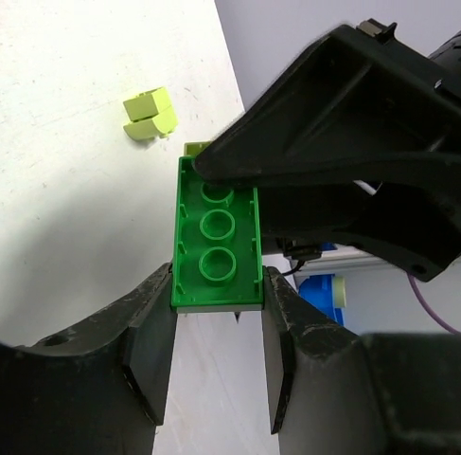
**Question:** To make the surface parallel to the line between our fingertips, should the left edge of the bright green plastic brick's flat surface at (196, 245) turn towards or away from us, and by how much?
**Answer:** 0 degrees.

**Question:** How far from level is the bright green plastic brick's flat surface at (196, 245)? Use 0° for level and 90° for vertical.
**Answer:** 69 degrees.

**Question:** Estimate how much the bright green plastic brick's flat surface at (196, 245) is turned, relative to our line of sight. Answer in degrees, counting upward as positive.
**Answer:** 26

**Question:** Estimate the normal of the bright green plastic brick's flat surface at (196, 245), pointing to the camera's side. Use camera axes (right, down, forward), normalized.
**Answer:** [-0.02, -0.48, -0.87]

